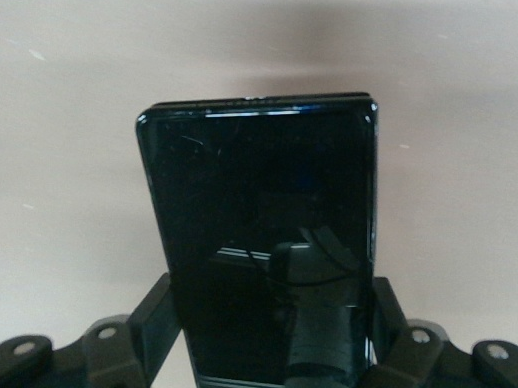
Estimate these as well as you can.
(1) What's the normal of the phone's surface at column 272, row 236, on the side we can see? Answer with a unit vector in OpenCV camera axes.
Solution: (-0.16, 0.46, -0.87)
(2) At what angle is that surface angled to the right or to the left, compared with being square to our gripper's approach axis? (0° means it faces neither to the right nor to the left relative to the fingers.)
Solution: Left by 4 deg.
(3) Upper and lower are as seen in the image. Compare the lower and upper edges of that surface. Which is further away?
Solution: Lower.
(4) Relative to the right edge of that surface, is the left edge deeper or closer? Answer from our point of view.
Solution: Deeper.
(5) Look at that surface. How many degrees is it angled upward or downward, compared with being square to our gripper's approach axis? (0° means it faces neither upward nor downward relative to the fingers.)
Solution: Down by 14 deg.
